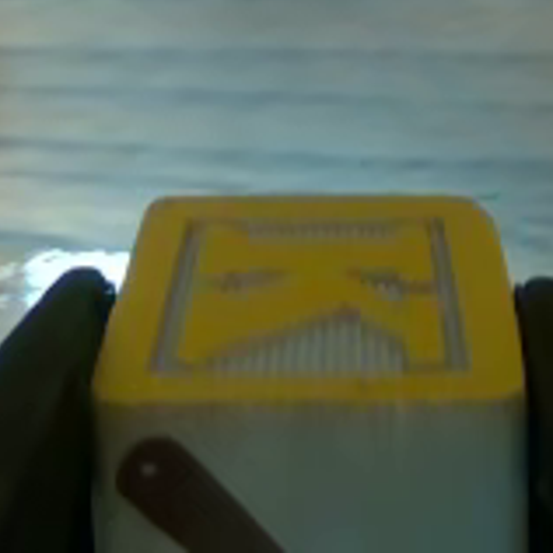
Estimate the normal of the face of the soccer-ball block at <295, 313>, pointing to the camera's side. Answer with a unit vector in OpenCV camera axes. [-0.01, -0.84, -0.55]
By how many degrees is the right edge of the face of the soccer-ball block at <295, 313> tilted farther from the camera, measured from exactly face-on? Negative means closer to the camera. -1
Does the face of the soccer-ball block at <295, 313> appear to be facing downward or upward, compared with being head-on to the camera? upward
